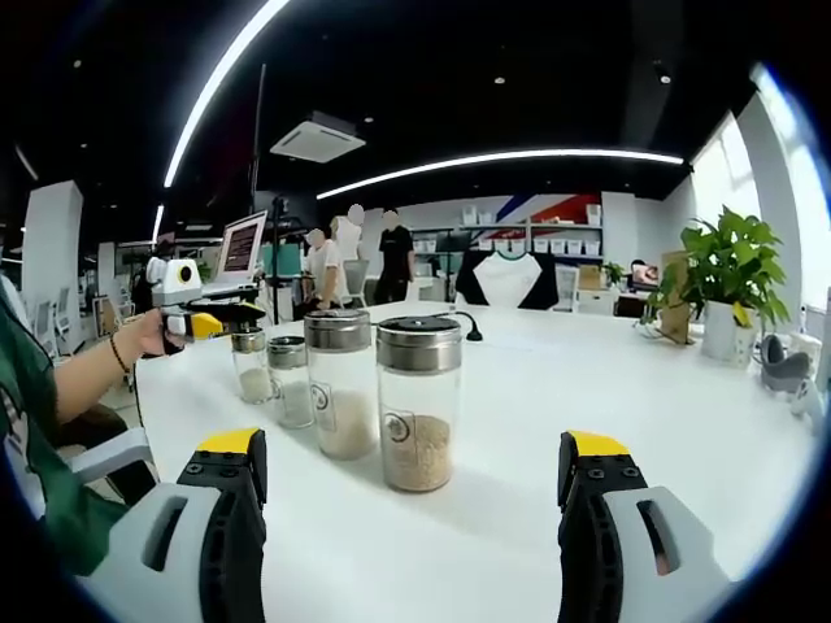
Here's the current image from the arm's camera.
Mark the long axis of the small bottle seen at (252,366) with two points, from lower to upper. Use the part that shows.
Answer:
(260,403) and (245,328)
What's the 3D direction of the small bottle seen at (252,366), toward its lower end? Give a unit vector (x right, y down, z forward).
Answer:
[0.03, 0.99, 0.16]
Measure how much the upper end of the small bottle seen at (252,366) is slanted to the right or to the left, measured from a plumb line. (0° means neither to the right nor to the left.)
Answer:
2 degrees left
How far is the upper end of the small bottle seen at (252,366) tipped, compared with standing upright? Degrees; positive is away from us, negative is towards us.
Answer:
1
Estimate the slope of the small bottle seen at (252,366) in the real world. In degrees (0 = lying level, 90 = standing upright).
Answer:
88 degrees
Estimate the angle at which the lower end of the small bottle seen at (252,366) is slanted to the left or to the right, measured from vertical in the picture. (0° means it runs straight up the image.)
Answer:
11 degrees right
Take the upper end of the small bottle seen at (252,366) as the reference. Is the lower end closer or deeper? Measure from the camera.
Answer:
deeper
